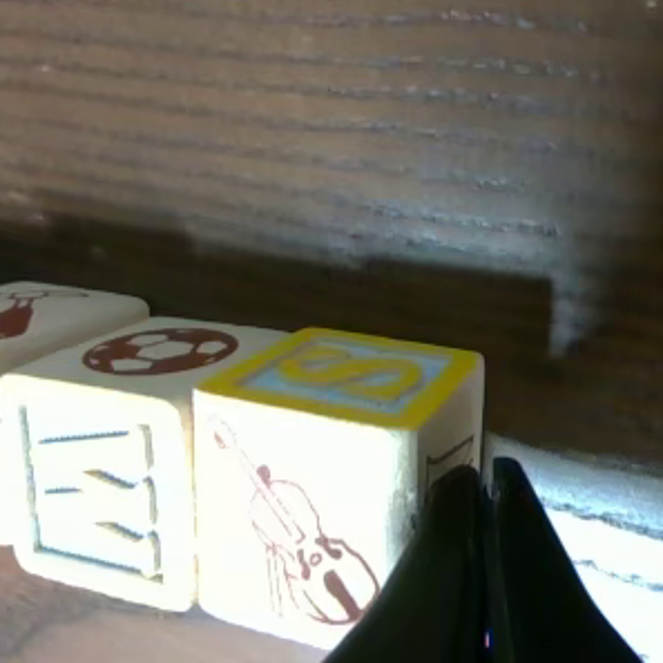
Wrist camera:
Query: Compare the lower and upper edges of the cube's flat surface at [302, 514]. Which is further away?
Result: the lower edge
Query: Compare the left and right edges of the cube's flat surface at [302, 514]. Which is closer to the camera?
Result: the right edge
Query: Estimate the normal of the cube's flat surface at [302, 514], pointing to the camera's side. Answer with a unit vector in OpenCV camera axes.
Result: [-0.45, 0.23, -0.86]
